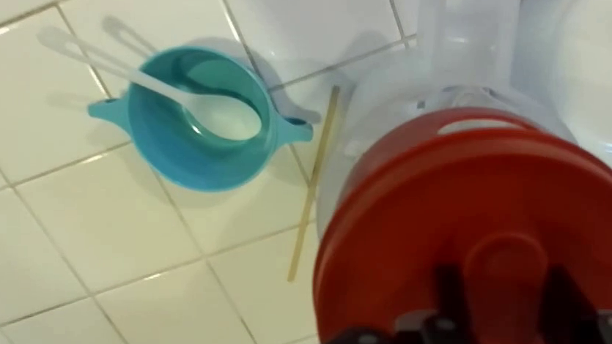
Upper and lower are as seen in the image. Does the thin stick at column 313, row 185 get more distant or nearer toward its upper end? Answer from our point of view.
nearer

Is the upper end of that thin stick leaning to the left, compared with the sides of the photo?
no

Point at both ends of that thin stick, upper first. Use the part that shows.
column 337, row 86 and column 289, row 281

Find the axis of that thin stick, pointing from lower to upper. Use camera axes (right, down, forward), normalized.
x=0.22, y=-0.91, z=-0.36

